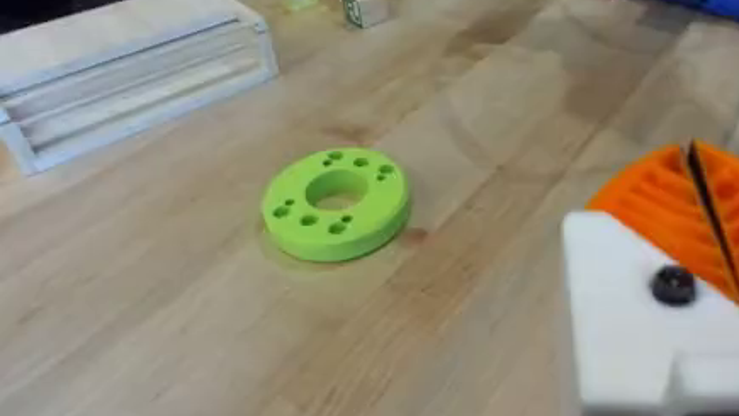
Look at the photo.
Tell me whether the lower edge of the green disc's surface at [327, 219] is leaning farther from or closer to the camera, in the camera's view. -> Closer to the camera
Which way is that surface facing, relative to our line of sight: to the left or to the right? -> To the left
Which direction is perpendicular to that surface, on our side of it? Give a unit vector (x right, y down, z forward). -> (-0.13, -0.71, -0.69)
